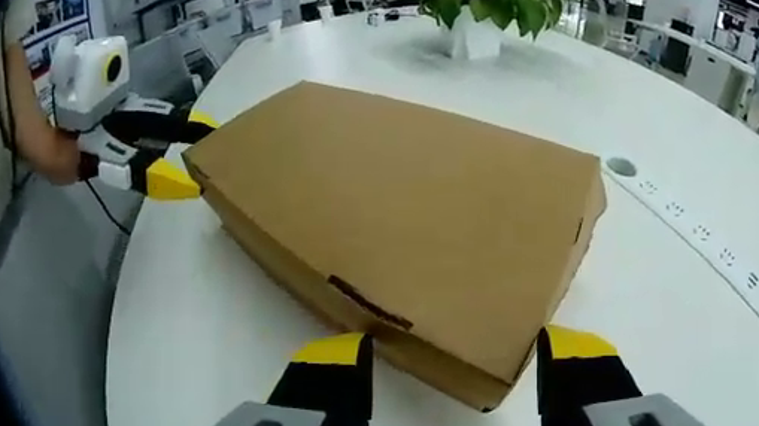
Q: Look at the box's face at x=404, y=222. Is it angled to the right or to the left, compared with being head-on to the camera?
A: Left
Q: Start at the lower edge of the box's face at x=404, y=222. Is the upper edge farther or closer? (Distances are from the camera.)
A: Farther
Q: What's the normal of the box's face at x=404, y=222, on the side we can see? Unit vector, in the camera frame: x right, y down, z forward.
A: [-0.17, -0.70, -0.69]
